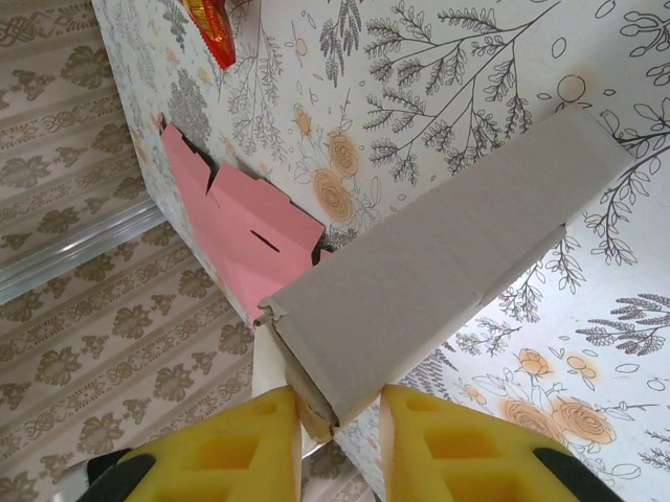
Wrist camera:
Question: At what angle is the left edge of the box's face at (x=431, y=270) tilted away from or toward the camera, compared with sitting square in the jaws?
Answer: toward the camera by 13 degrees

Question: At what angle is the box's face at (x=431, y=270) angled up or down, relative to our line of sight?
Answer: up by 25 degrees

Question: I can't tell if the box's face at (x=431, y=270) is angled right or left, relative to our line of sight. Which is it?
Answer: right

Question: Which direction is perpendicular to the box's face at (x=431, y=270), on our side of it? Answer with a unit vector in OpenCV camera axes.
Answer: x=0.20, y=-0.43, z=-0.88

